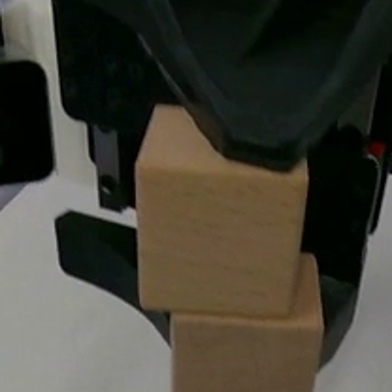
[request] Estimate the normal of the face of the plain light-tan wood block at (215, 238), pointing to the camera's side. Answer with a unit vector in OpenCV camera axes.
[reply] [-0.12, 0.35, -0.93]
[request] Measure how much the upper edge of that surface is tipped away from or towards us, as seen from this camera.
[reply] 24° towards us
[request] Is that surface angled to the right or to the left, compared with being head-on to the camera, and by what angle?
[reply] 6° to the left
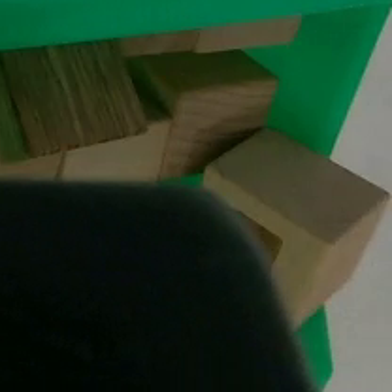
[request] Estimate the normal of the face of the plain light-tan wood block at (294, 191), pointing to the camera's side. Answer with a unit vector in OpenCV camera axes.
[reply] [0.34, -0.63, -0.69]
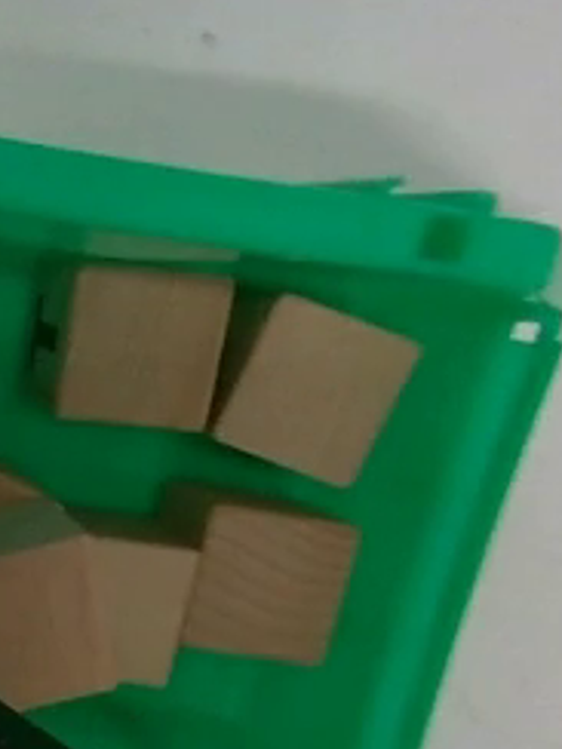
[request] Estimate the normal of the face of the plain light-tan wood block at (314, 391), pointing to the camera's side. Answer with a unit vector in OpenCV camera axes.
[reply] [0.41, 0.17, -0.90]
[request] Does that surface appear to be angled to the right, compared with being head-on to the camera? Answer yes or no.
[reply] Yes
